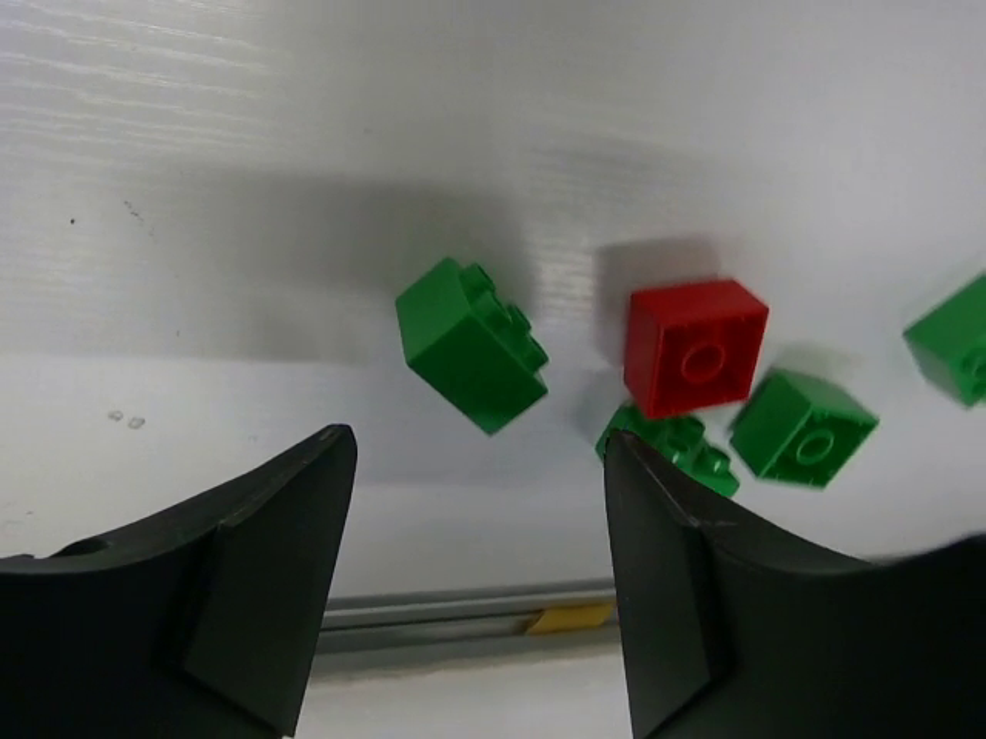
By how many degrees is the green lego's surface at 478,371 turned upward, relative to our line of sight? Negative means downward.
-33

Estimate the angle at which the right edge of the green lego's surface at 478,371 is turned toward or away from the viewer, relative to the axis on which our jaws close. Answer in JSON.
{"direction": "away", "degrees": 13}

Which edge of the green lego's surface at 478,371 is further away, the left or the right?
right

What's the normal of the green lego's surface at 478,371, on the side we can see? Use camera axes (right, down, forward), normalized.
[0.21, 0.53, -0.82]

